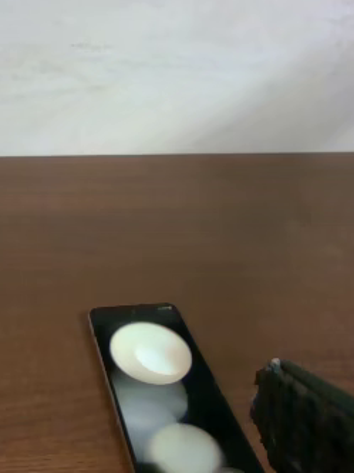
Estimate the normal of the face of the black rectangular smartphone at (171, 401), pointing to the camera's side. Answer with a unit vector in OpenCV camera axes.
(0.19, -0.82, -0.53)
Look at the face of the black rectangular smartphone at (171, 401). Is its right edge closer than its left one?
no
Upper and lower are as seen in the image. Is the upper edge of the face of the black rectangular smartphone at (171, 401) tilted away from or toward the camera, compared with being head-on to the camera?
away from the camera
